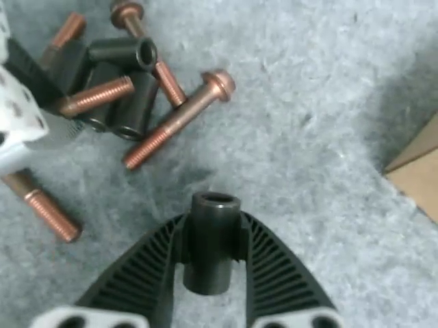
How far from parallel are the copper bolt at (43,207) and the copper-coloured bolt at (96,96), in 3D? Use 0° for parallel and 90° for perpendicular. 70 degrees
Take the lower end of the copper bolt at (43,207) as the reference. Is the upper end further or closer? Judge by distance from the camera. further
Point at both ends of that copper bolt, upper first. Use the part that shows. (10,171) and (75,239)
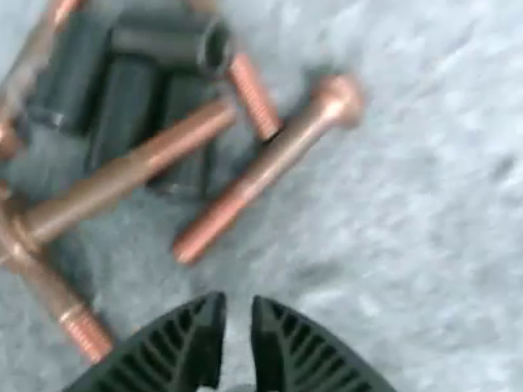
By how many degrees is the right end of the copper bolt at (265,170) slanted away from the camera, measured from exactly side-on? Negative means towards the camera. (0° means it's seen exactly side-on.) 7
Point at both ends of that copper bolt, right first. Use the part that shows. (355,81) and (176,258)
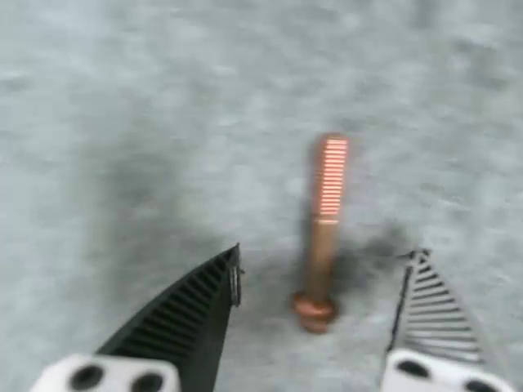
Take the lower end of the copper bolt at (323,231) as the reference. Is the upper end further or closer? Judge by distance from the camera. closer
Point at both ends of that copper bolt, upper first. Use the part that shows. (334,134) and (311,332)
